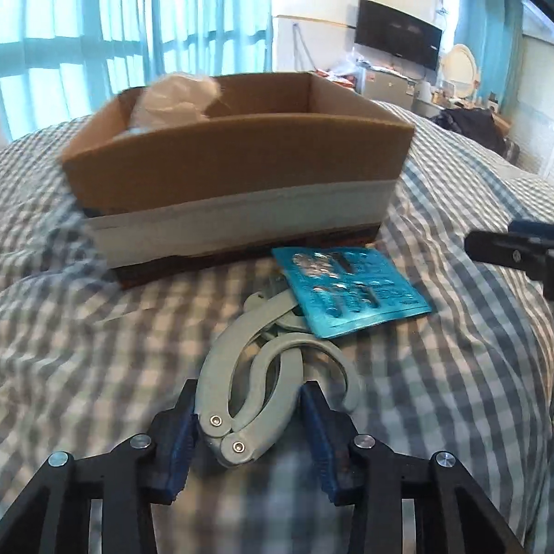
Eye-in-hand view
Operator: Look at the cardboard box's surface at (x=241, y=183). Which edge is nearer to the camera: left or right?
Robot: The left edge.
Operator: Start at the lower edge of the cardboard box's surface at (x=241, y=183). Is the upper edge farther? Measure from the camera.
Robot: No.
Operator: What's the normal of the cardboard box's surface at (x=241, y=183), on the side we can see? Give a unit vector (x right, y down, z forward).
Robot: x=0.30, y=0.71, z=-0.63
